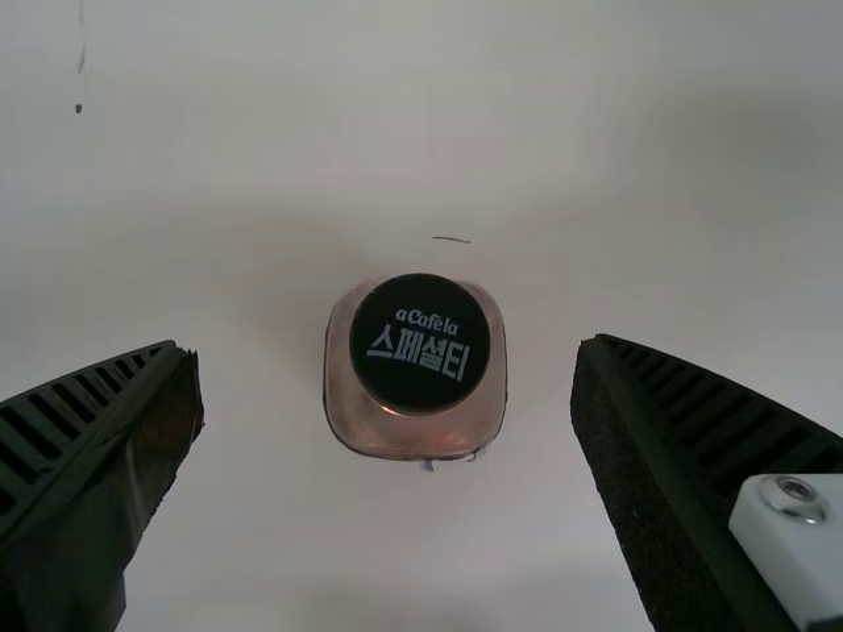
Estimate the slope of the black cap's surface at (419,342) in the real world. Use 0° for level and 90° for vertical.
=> 5°
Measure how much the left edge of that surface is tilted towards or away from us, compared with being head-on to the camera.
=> 6° towards
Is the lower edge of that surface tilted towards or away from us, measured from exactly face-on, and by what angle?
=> 12° towards
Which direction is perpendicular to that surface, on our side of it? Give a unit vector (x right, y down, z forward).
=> (0.11, -0.26, -0.96)
